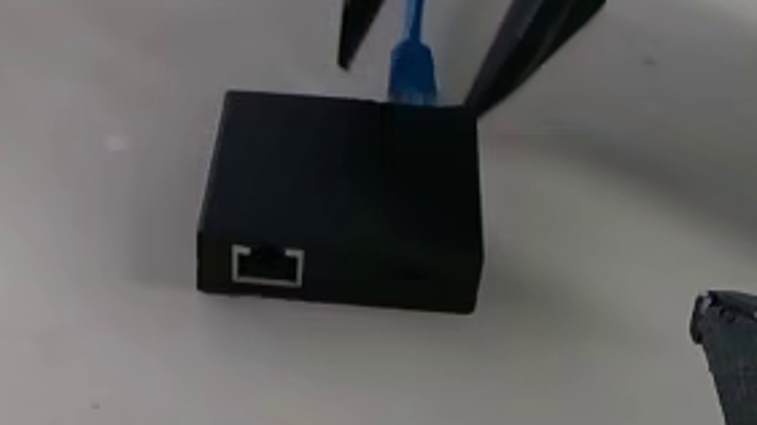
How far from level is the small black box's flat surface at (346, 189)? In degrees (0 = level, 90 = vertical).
2°
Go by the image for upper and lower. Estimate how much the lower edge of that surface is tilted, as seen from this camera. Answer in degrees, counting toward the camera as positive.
42
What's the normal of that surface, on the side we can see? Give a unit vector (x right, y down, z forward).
[0.11, -0.65, -0.75]
